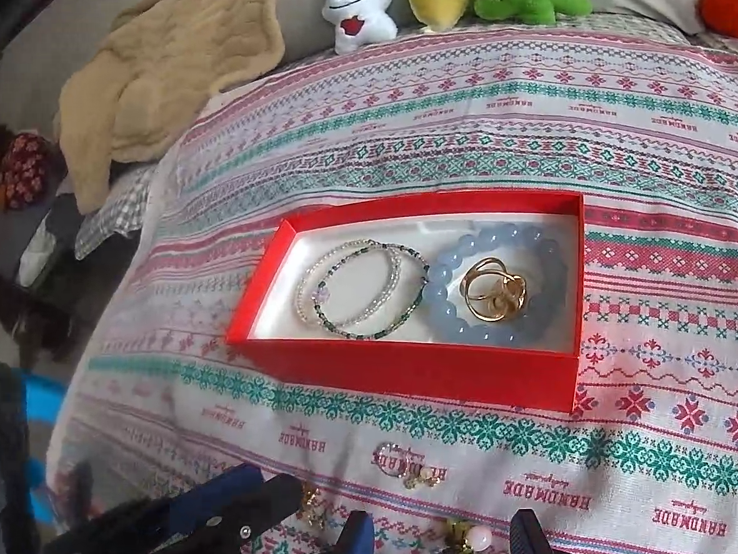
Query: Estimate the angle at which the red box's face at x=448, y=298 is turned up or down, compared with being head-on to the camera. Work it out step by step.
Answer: Normal (right, down, forward): [-0.48, -0.55, -0.68]
Result: Up by 34 deg.
